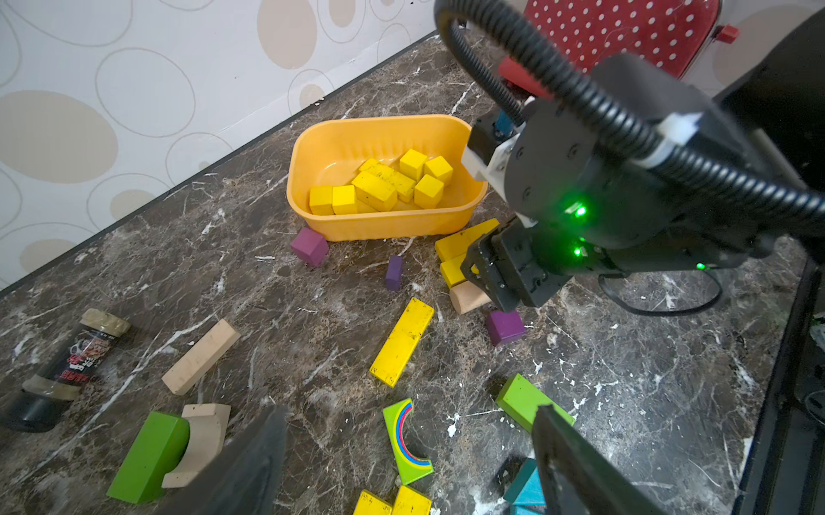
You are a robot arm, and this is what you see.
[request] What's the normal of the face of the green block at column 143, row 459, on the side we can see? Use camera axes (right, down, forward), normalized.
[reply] [0.01, -0.49, -0.87]
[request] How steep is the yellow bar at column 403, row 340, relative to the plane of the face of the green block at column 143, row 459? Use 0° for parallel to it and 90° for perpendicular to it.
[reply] 0 deg
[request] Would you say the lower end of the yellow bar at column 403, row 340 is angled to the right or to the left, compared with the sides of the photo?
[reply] to the left
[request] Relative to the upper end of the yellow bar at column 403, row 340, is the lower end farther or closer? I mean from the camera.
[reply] closer
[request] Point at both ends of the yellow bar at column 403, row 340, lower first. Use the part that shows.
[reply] column 380, row 380 and column 425, row 302
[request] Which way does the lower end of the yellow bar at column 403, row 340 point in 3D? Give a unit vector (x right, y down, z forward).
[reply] [-0.52, 0.74, -0.43]
